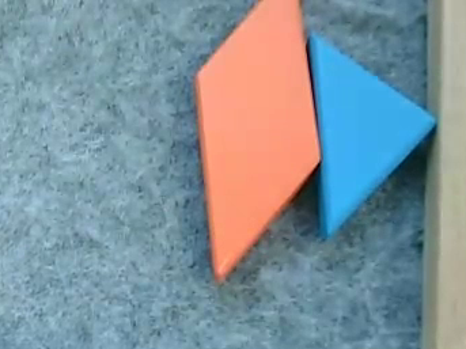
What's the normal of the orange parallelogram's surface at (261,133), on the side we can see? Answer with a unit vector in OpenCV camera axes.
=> (0.02, -0.40, -0.92)
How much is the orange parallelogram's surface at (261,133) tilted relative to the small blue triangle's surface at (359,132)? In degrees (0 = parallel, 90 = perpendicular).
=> 1°
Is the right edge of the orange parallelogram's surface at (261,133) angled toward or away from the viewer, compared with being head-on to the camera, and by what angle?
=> away by 4°
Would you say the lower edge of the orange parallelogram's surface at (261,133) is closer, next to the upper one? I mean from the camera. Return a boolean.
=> true
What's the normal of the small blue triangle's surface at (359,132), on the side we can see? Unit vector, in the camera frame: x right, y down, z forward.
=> (0.04, -0.39, -0.92)
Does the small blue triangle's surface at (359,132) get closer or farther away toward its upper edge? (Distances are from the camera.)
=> farther away
